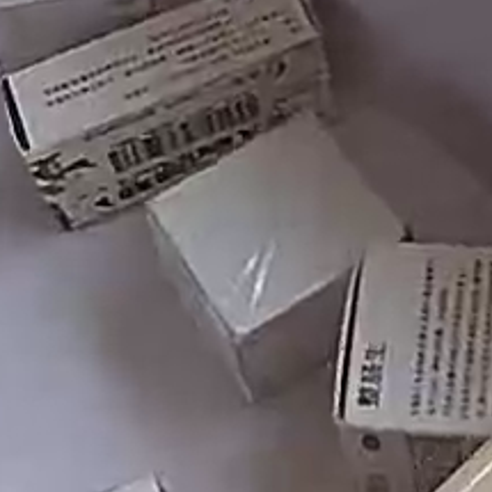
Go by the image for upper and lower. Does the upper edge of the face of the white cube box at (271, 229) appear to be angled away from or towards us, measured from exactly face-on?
Away.
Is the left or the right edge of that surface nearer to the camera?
The right edge.
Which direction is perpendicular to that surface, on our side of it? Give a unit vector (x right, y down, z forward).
x=-0.15, y=-0.52, z=-0.84
